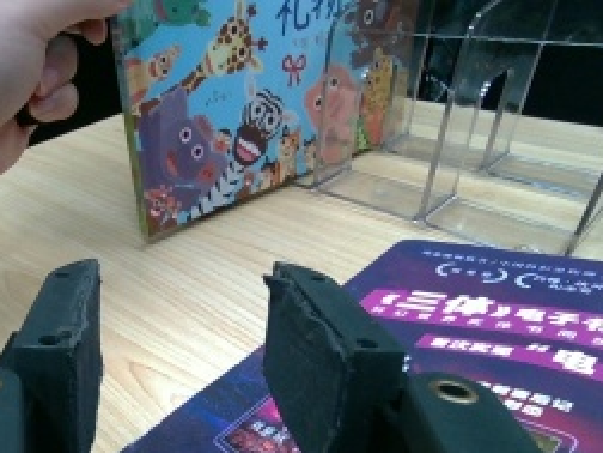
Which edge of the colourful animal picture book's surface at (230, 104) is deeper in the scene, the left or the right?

The right edge

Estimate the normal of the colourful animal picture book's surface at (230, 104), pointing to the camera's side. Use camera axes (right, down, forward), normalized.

(0.75, 0.24, -0.62)

